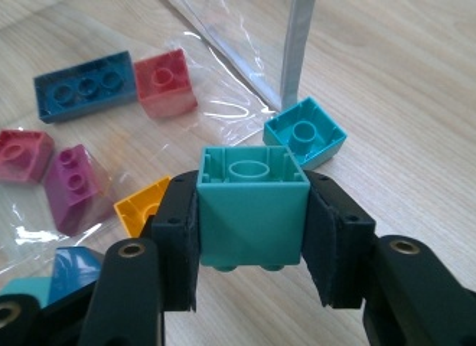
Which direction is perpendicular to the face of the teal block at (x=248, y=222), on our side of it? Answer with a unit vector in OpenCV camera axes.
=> (0.05, 0.34, -0.94)
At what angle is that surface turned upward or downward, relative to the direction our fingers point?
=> 2 deg down
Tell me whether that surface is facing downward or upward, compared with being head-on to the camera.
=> down
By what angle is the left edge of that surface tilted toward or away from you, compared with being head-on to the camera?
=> 5 deg toward
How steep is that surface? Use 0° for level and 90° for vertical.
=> 44 deg
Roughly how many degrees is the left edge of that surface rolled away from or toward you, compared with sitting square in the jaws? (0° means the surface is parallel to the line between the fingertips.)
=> 0 deg
